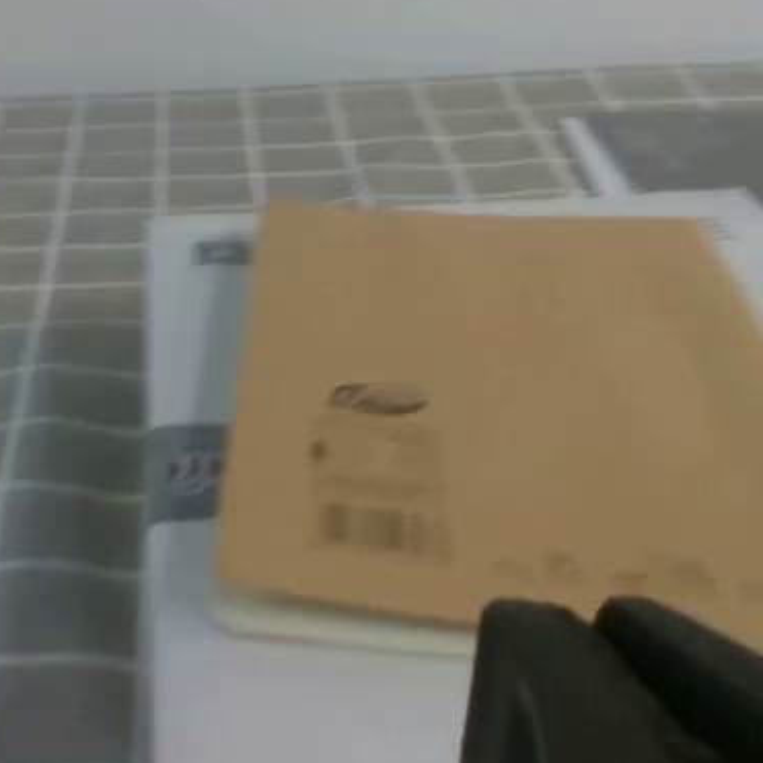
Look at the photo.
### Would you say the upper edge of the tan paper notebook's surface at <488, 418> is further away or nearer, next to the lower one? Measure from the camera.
further away

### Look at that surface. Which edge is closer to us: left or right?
left

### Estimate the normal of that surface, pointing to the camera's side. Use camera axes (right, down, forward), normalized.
[0.10, -0.86, -0.51]

